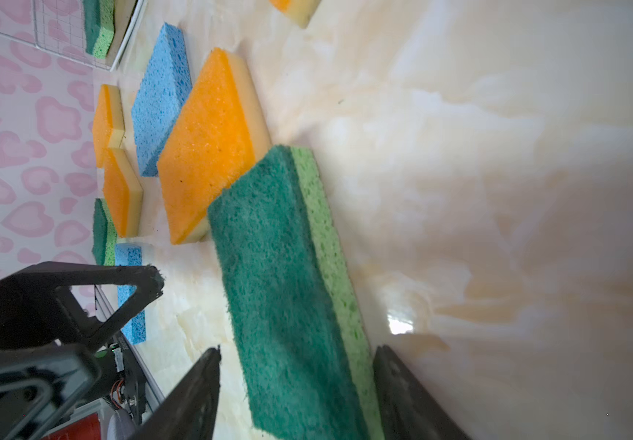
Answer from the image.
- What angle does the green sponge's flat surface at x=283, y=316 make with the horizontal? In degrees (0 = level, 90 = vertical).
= 1 deg
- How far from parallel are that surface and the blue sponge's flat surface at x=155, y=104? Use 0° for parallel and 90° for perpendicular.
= 1 deg
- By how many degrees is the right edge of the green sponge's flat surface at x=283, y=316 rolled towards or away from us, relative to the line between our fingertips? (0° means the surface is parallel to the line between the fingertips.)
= 44 deg towards
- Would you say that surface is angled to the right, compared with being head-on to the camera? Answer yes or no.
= no
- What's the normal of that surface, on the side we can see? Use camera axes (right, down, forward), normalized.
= [-0.62, 0.05, -0.78]
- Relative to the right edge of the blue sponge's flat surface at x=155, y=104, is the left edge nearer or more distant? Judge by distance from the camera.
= more distant
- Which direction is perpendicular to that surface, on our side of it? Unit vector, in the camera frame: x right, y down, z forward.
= [-0.63, 0.05, -0.77]
